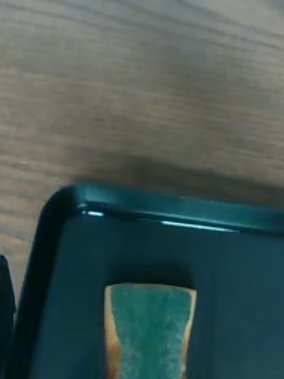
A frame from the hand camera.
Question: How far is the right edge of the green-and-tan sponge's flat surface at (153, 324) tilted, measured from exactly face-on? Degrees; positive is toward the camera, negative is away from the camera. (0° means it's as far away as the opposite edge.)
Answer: -4

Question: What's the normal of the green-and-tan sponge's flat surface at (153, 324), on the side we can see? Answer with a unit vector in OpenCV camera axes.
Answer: x=0.04, y=-0.30, z=-0.95

